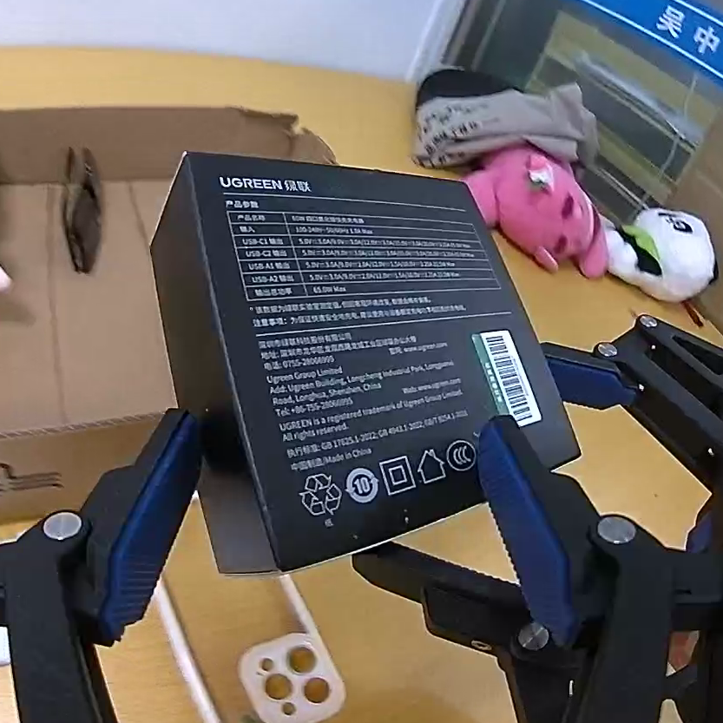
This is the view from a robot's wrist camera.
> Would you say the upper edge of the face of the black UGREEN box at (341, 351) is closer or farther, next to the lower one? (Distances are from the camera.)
farther
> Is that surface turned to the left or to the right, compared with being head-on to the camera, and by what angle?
28° right
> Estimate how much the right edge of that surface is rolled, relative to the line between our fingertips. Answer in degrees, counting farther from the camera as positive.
25
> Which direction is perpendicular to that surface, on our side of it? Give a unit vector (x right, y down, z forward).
(0.47, -0.33, -0.82)
